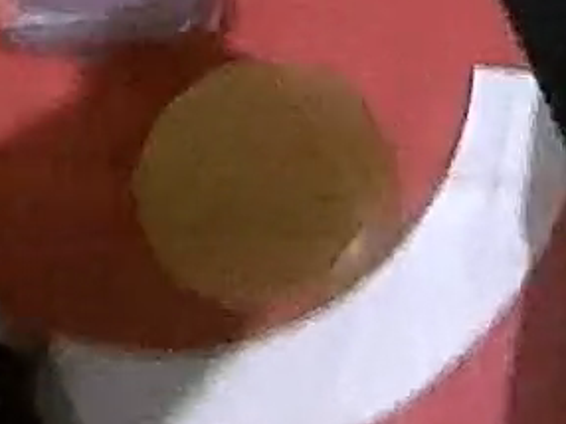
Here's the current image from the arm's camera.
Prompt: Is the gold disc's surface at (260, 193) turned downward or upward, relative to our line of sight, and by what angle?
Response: Upward by 1°

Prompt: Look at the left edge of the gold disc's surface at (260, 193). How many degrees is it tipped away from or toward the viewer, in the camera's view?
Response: 0°

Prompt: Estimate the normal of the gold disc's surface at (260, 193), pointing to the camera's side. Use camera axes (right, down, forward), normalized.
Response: [0.02, -0.01, -1.00]

